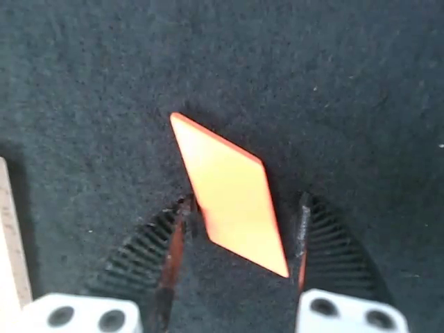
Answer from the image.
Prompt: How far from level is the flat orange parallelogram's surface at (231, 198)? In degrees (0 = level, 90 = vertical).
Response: 5°

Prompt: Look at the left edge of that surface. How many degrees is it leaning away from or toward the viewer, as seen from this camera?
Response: 3° away

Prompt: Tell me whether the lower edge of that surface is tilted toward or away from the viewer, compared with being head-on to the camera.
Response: Away

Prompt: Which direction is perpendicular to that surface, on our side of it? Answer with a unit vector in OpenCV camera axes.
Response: (-0.07, 0.42, -0.90)

